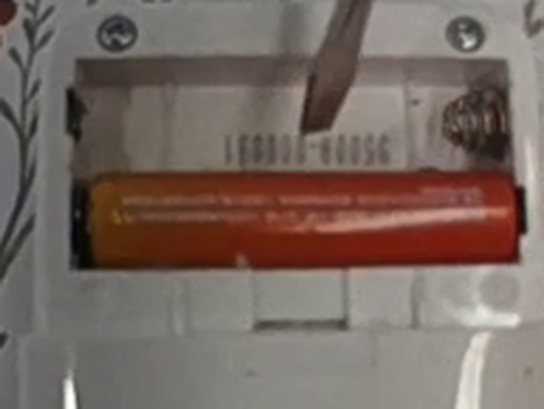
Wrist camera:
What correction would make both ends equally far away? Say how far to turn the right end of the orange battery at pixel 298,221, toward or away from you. Turn it toward me by 4 degrees.
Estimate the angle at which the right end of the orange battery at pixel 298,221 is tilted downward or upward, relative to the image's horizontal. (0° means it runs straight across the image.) Up by 1 degree.
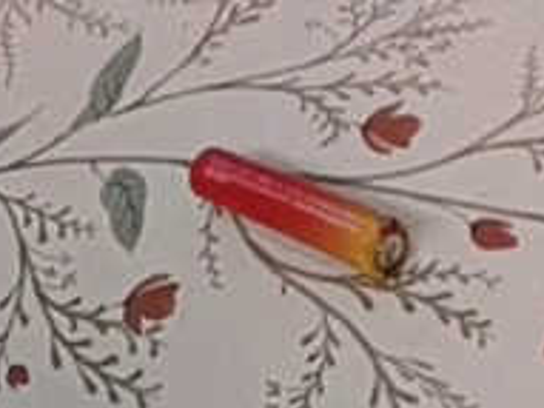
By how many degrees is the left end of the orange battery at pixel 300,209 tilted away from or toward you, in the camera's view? Away by 41 degrees.
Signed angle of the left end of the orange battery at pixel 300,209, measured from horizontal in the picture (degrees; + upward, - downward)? 23
